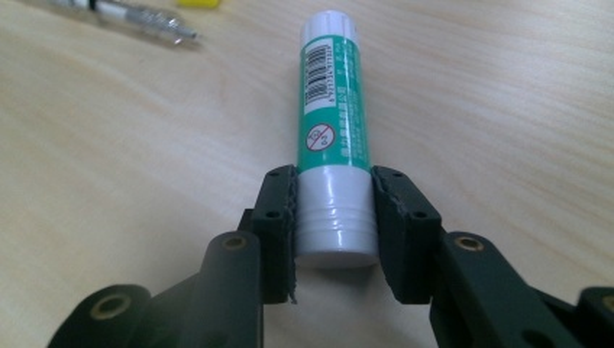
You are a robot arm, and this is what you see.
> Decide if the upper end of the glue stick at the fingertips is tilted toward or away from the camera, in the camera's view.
Away.
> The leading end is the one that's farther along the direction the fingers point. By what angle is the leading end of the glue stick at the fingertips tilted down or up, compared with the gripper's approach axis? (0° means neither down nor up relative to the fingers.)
47 degrees up.
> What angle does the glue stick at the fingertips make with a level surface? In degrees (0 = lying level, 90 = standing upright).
2 degrees.
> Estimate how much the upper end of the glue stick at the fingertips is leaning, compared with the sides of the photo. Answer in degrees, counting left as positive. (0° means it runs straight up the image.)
1
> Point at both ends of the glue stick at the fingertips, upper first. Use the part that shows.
(332, 10) and (335, 267)
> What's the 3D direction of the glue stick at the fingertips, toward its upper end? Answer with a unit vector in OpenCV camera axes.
x=0.03, y=-0.91, z=0.42
